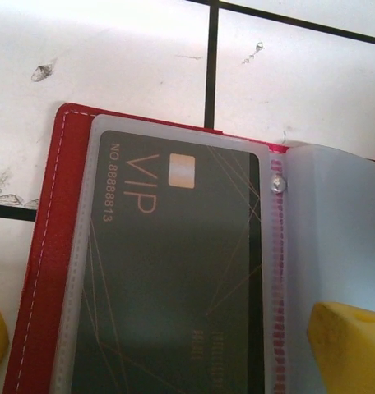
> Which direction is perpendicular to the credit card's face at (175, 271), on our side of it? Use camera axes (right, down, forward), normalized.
x=0.30, y=-0.26, z=-0.92
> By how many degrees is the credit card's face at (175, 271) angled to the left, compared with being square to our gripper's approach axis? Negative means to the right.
-15
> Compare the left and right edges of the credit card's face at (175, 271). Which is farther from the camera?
The right edge
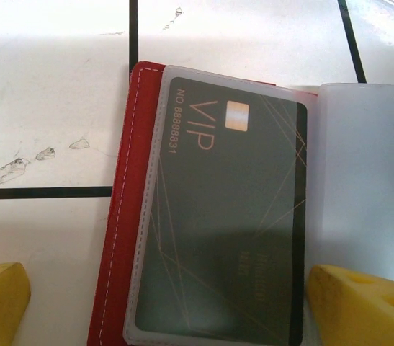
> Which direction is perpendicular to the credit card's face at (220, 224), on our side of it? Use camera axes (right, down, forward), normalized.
x=0.20, y=-0.26, z=-0.95
